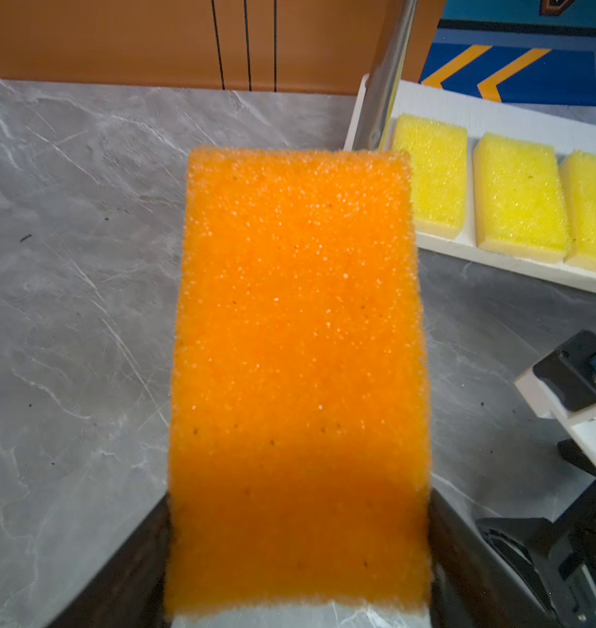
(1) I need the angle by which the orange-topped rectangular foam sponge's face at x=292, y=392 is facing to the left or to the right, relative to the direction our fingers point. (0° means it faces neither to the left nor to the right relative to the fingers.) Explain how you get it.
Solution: Normal (right, down, forward): x=0.03, y=-0.23, z=-0.97
Fingers: x=0.00, y=-0.46, z=0.89
Result: 2 degrees right
